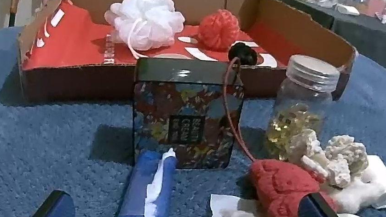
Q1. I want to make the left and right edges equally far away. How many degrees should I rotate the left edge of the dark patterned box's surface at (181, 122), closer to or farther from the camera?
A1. Turn it farther from the camera by 6 deg

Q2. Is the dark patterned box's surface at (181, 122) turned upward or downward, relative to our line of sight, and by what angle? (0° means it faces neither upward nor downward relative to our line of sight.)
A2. Down by 34 deg

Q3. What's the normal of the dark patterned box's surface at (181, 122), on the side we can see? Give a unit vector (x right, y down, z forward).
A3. (0.12, 0.51, -0.85)

